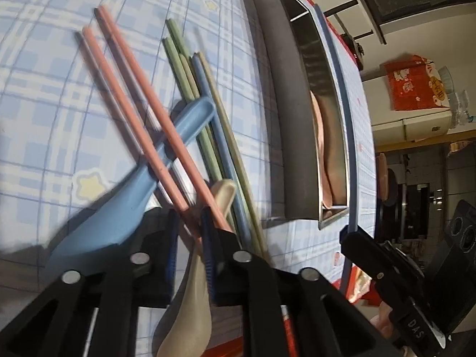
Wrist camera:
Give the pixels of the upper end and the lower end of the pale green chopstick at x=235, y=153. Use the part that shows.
x=199, y=52 and x=262, y=256
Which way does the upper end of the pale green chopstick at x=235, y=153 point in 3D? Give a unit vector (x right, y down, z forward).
[-0.28, -0.94, -0.21]
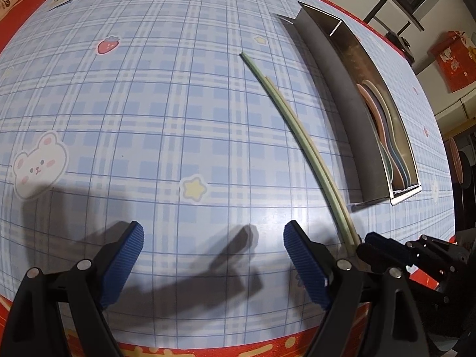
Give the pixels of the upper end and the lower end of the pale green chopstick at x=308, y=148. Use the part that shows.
x=242, y=52 and x=355, y=254
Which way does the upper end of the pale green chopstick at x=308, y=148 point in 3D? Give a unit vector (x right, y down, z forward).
[-0.47, -0.88, 0.09]
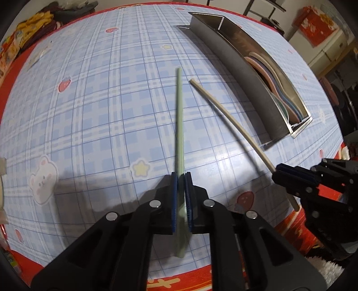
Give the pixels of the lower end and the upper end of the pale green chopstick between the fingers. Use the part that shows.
x=181, y=257 and x=178, y=67
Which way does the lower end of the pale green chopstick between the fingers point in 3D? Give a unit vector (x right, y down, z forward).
[0.01, 0.96, -0.27]
